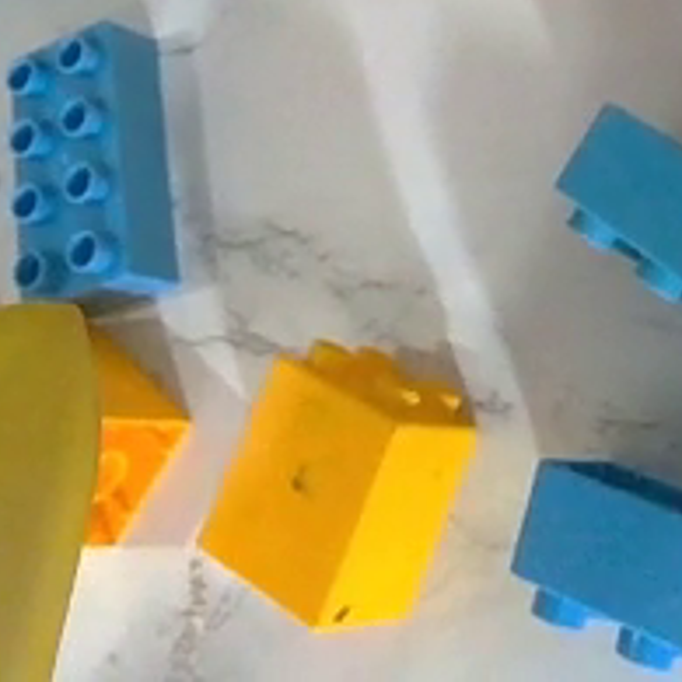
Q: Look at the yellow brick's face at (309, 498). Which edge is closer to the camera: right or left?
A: right
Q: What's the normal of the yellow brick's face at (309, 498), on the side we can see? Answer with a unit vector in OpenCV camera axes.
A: (-0.54, -0.09, -0.84)
